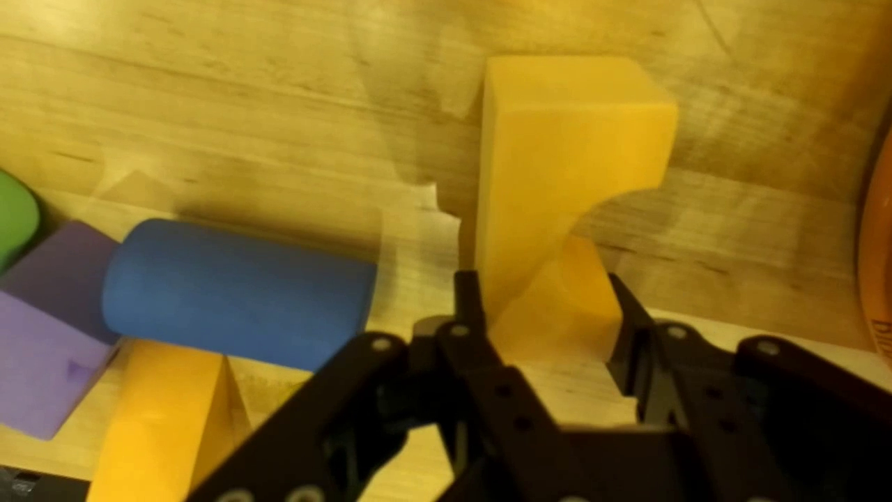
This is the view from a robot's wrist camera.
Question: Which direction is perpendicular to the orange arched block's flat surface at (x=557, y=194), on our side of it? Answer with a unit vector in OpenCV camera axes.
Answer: x=-0.01, y=0.58, z=-0.82

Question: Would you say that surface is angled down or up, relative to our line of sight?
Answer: Down.

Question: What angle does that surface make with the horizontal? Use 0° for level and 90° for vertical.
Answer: 4°.

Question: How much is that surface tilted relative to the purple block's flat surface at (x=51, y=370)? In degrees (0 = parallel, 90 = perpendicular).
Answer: 4°.

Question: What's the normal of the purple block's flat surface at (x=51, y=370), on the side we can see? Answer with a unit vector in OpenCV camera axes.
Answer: x=-0.07, y=0.56, z=-0.82

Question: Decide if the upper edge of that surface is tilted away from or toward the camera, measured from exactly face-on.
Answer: Toward.

